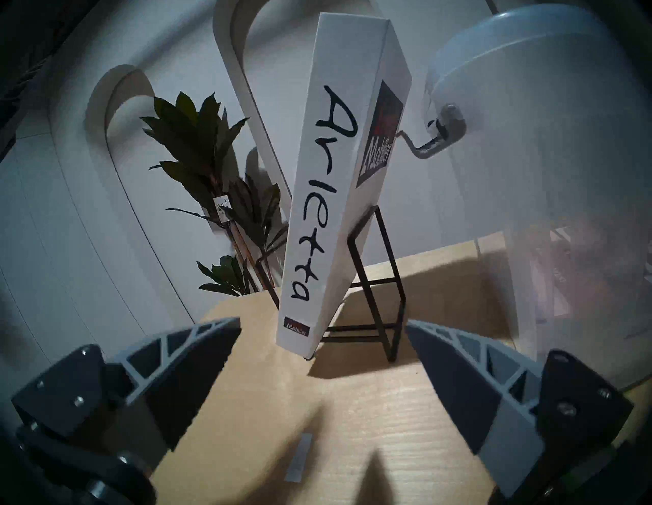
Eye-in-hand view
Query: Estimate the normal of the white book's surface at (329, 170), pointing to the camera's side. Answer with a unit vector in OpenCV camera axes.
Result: x=-0.33, y=0.44, z=-0.84
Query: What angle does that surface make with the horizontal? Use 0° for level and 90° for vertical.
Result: 88 degrees
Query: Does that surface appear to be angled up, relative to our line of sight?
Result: no
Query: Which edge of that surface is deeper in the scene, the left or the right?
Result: the left edge
